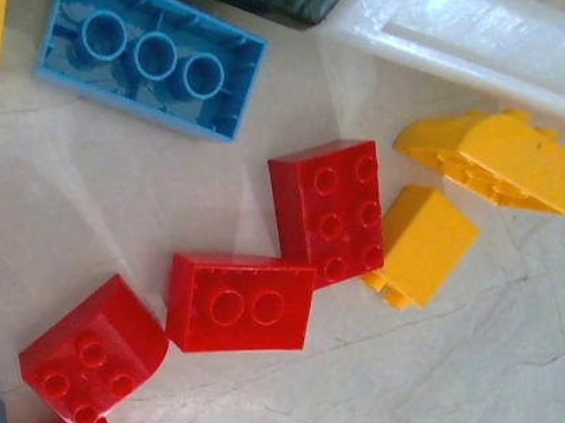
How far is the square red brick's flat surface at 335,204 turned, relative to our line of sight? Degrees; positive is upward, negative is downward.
-8
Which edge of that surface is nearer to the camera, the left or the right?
The left edge.
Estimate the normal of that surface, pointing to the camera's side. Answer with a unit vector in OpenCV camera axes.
x=0.49, y=0.13, z=-0.86
